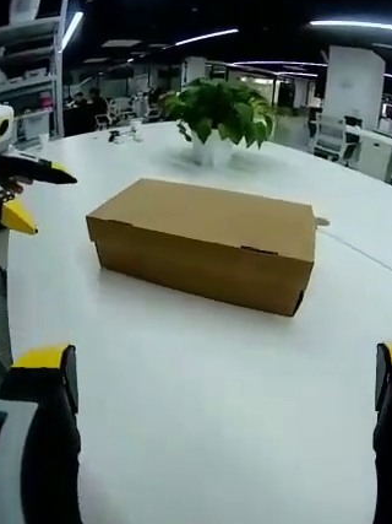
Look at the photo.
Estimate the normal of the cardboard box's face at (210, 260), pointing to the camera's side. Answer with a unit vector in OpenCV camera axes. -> x=-0.36, y=0.60, z=-0.72
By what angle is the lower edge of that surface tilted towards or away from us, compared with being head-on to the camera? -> away by 39 deg
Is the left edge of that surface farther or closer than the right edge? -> farther
